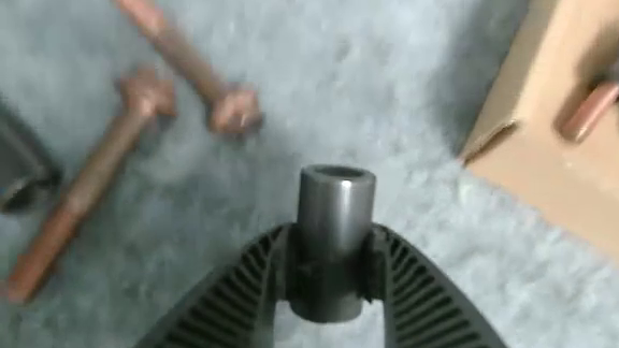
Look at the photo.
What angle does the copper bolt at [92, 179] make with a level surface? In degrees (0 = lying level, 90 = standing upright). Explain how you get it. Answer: Ends: upper [162, 74]; lower [13, 301]
Axis, lower to upper (right, down, forward): [0.41, -0.87, 0.28]
Up: [0.16, -0.30, -0.94]
Result: 4 degrees
